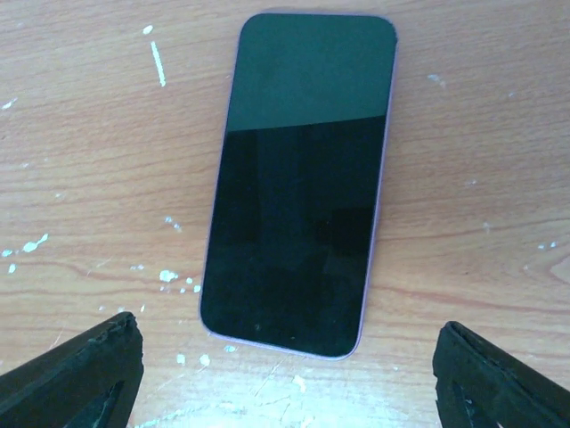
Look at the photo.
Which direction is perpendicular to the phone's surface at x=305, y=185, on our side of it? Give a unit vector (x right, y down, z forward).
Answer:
(-0.19, -0.05, -0.98)
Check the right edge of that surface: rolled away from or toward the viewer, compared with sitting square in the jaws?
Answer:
Toward
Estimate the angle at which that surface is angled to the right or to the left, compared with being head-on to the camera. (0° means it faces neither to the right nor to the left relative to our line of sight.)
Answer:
Left by 8°
